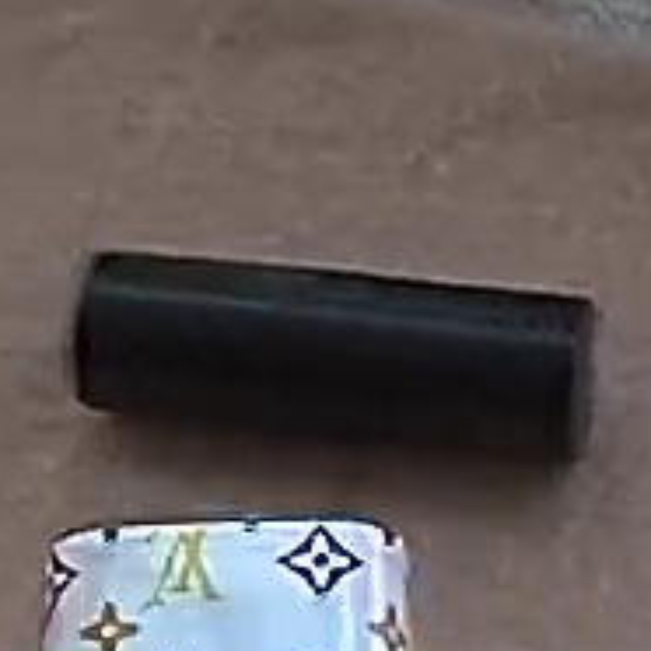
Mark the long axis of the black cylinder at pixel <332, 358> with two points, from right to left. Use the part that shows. <592, 392> and <73, 324>
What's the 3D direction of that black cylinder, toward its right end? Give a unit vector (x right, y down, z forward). [0.97, 0.12, -0.20]
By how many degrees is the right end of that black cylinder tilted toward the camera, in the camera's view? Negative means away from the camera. 11
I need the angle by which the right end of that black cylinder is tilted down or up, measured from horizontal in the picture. 7 degrees down
